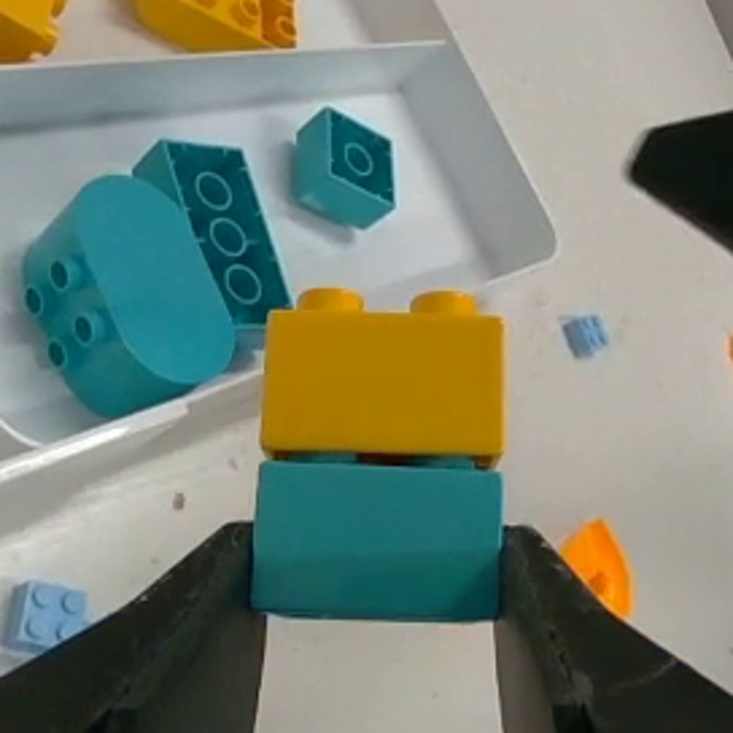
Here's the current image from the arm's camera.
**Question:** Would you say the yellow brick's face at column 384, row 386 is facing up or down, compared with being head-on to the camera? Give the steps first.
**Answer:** Normal (right, down, forward): x=-0.03, y=-0.27, z=-0.96
Result: Up

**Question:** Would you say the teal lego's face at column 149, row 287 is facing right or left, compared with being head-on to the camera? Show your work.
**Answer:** Normal (right, down, forward): x=0.64, y=-0.39, z=-0.67
Result: Right

